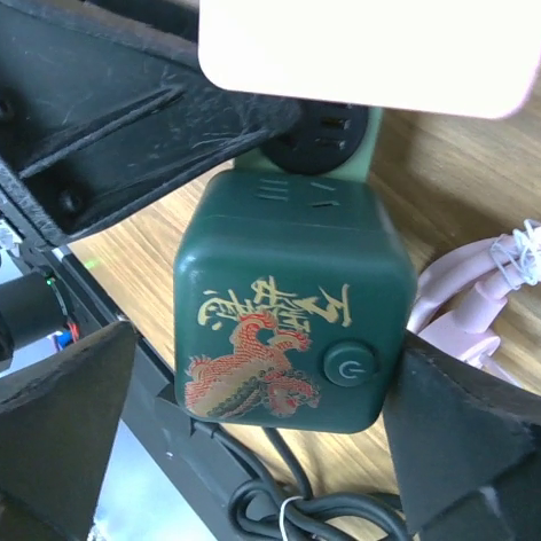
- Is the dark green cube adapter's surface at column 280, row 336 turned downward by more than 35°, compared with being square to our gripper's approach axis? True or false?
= False.
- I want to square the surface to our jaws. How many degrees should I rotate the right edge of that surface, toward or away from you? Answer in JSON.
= {"turn": "away", "degrees": 3}
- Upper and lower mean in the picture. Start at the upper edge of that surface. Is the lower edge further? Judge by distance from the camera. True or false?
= True.
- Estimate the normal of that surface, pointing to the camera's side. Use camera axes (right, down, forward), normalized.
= [-0.04, 0.44, -0.90]
